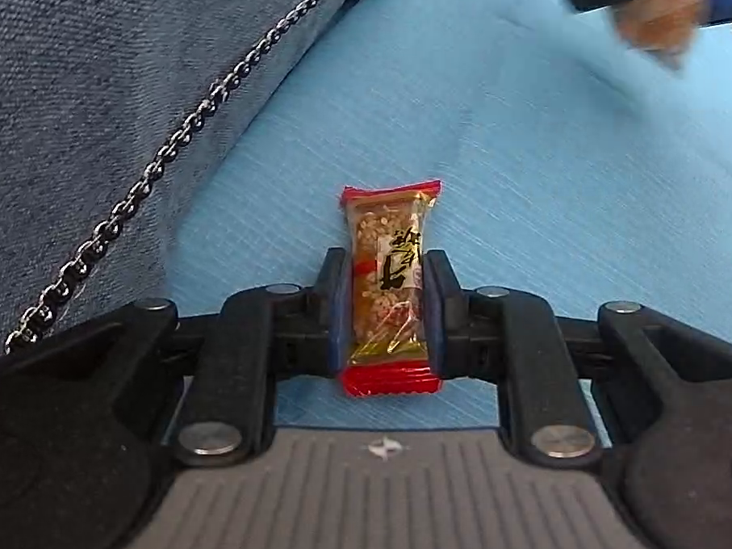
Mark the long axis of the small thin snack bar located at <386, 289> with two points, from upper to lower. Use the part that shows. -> <384, 180> and <388, 396>
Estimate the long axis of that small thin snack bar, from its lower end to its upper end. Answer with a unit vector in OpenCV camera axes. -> [0.00, -0.94, 0.33]
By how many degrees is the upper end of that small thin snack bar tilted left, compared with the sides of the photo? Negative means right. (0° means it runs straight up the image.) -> 1
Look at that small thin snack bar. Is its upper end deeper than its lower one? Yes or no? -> Yes
